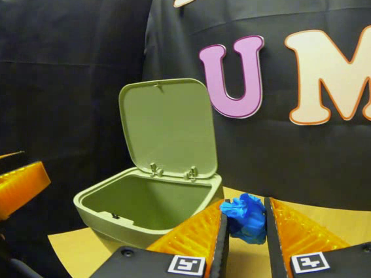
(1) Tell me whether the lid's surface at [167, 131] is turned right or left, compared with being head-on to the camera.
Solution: left
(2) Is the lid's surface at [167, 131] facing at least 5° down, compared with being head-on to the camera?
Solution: yes
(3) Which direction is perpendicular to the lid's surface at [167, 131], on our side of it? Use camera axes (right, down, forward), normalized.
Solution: (-0.40, 0.34, -0.85)
